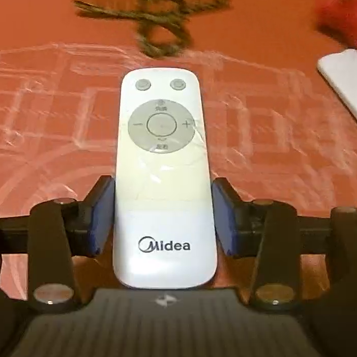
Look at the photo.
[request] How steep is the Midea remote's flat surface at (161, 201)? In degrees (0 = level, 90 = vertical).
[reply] 2°.
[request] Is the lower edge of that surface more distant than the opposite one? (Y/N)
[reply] N
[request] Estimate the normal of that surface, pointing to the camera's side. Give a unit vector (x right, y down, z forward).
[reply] x=0.02, y=-0.46, z=-0.89
